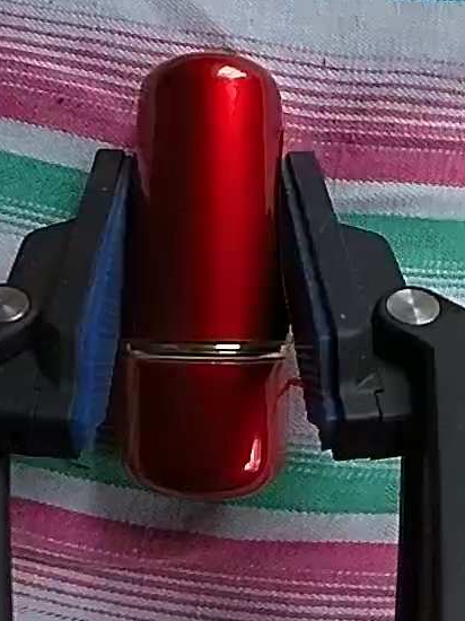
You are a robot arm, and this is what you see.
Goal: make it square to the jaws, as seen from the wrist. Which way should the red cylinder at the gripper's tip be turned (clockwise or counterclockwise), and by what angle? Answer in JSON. {"turn": "CCW", "degrees": 1}
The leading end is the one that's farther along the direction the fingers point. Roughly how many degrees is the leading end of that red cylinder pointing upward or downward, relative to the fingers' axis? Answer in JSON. {"direction": "up", "degrees": 50}
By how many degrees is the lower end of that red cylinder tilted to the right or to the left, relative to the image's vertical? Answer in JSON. {"direction": "left", "degrees": 1}
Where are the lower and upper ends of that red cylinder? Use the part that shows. (203, 497) and (208, 54)
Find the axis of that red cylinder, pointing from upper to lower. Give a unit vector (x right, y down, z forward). [0.00, 1.00, 0.01]
